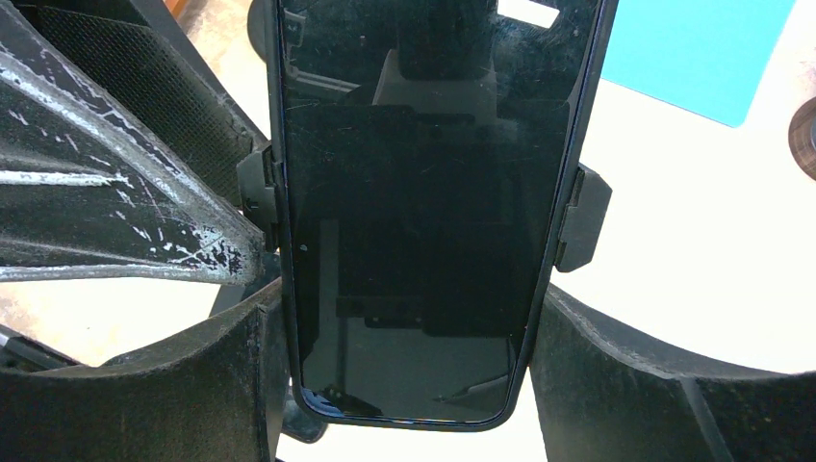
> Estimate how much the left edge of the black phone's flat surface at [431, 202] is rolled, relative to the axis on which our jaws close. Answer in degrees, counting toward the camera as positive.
-1
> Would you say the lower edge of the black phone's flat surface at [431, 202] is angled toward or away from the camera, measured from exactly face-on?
Away
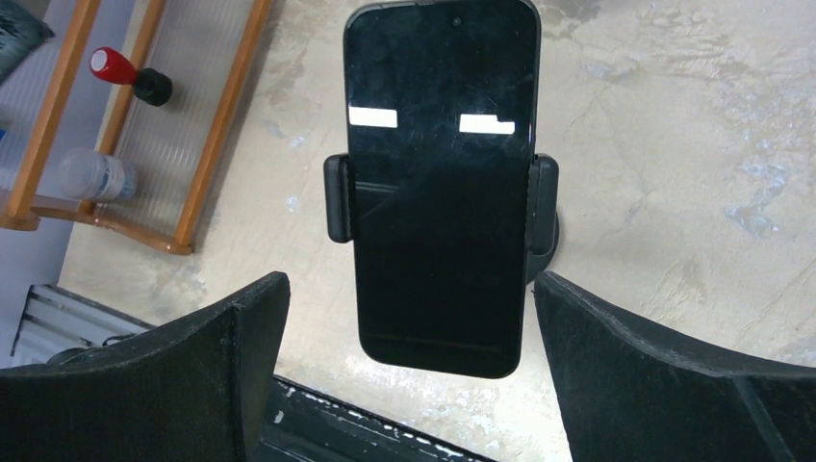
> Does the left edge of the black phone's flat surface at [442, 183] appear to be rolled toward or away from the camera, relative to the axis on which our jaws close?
Away
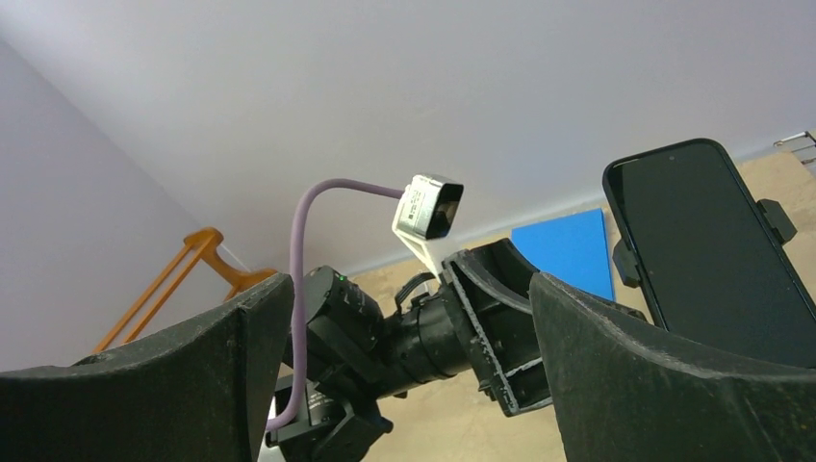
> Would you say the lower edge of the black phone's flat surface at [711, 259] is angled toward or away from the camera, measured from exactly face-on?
Toward
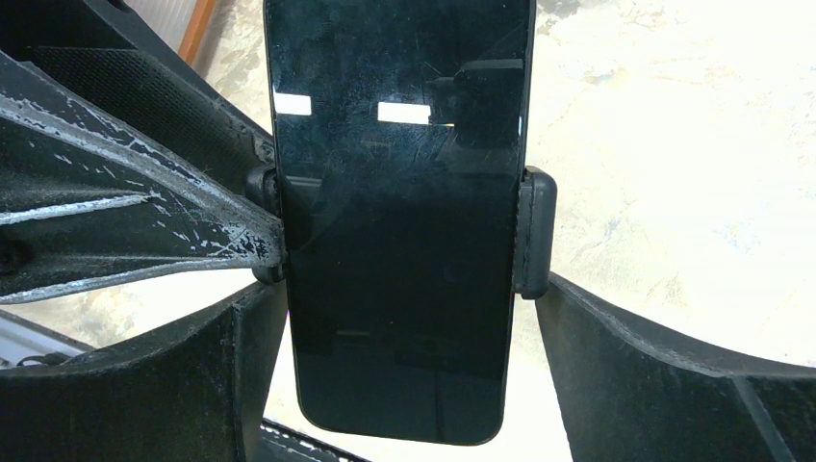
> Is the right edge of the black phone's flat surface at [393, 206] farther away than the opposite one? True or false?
False
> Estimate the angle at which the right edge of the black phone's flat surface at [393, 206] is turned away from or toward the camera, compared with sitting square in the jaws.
8 deg toward
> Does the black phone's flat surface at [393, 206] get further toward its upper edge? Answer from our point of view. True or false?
False
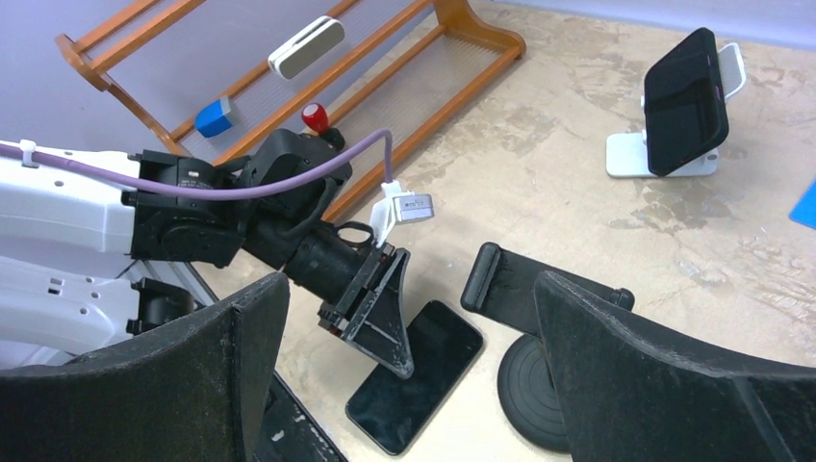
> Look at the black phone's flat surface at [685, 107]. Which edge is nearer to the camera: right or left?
Right
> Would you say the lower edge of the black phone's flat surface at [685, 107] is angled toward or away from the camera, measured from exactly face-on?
Toward
